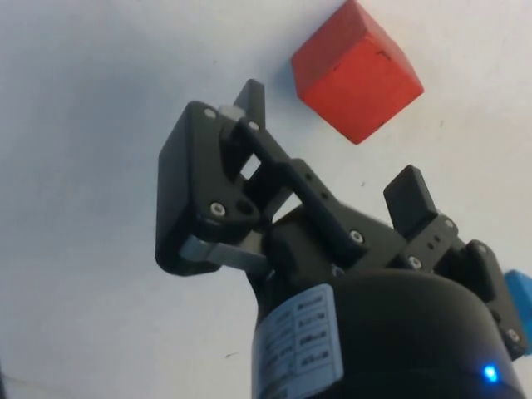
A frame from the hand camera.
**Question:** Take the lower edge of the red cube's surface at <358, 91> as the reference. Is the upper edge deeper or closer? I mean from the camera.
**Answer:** closer

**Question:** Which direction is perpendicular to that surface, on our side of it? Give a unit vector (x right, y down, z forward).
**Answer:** x=0.04, y=0.68, z=-0.73

